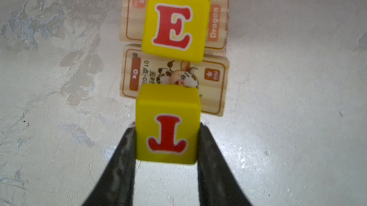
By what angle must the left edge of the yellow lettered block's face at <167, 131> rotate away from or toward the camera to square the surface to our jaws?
turn it 4° toward the camera

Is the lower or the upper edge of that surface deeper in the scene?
lower

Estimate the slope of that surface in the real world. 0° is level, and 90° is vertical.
9°

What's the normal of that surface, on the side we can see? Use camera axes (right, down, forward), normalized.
[0.02, 0.46, -0.89]

